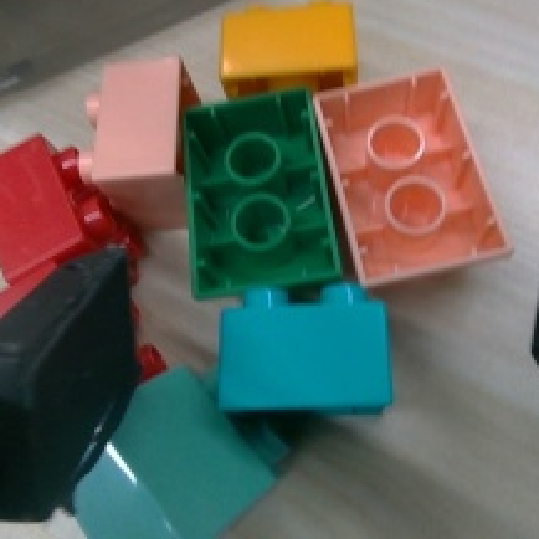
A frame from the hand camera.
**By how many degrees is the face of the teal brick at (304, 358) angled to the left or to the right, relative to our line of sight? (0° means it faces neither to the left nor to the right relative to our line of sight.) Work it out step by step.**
Normal (right, down, forward): [-0.17, -0.33, -0.93]
Result: 6 deg left

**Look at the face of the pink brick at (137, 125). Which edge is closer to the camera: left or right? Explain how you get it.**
Normal (right, down, forward): [-0.14, -0.28, -0.95]
Result: right

